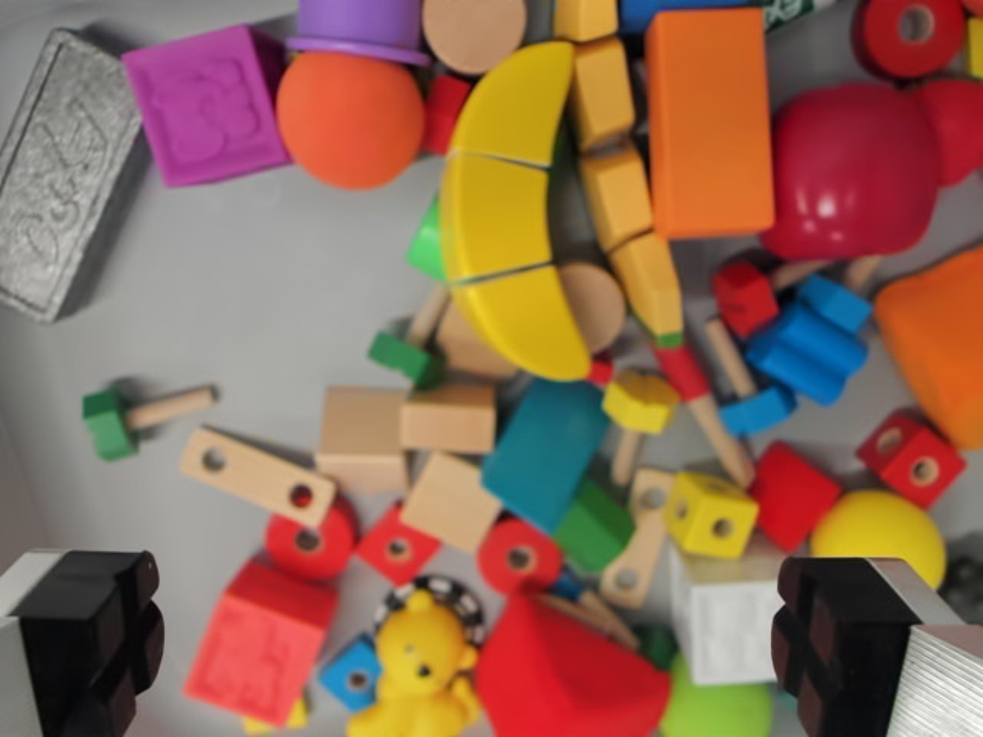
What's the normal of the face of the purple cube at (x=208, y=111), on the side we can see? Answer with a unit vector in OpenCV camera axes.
(0.02, 0.18, -0.98)
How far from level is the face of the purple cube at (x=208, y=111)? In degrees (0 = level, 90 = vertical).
4 degrees.
